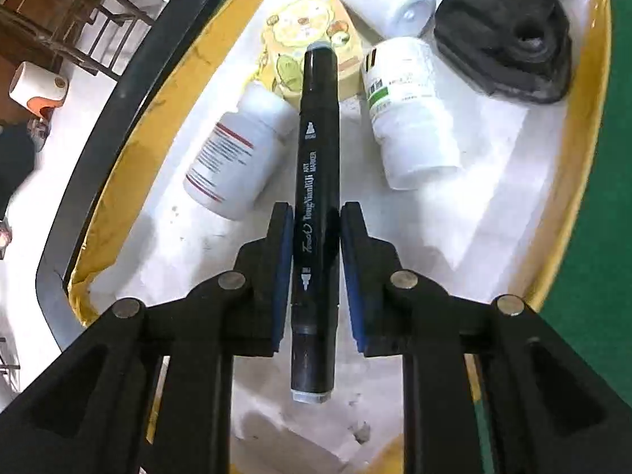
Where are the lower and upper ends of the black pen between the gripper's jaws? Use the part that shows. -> (312, 402) and (320, 41)
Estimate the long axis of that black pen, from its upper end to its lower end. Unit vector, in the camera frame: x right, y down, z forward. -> [-0.02, 0.98, -0.17]
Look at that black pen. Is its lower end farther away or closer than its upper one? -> closer
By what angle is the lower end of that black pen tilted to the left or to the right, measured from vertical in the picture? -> 1° left
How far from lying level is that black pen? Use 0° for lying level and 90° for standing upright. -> 5°
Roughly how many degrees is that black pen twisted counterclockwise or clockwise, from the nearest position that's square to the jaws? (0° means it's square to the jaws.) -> 2° CW
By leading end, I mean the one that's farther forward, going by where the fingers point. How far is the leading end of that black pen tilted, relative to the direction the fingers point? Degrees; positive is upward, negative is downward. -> 46
